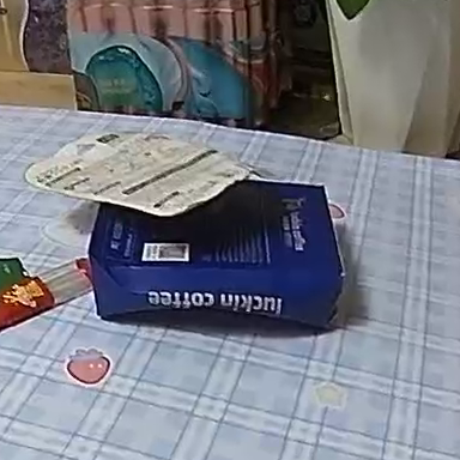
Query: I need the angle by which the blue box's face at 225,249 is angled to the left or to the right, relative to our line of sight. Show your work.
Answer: Normal (right, down, forward): [0.02, -0.85, -0.53]
Result: to the right by 2 deg
